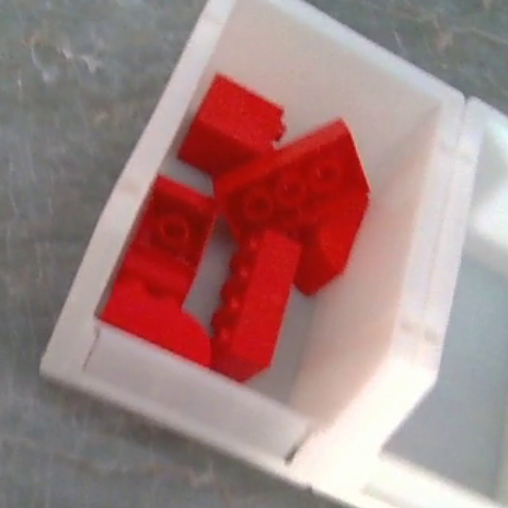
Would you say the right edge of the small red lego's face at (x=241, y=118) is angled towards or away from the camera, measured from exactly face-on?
away

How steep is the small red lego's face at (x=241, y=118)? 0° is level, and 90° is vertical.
5°

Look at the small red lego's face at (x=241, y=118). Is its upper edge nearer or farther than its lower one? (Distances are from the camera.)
farther

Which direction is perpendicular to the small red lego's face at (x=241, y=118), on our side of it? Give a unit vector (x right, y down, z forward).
[0.37, -0.37, -0.85]

